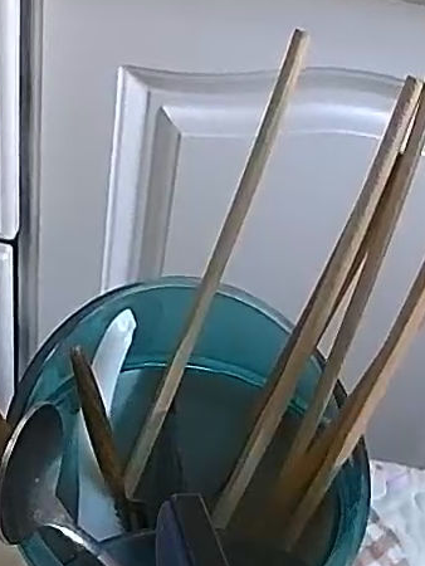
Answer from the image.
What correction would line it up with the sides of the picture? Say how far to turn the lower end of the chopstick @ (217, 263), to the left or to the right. Turn it right by 21°.
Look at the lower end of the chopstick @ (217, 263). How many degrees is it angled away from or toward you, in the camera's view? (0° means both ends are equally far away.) Away by 19°.
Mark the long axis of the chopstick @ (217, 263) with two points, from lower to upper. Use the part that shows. (122, 494) and (304, 30)
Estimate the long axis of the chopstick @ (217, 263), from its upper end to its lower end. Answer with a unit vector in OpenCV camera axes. x=-0.35, y=0.88, z=0.32
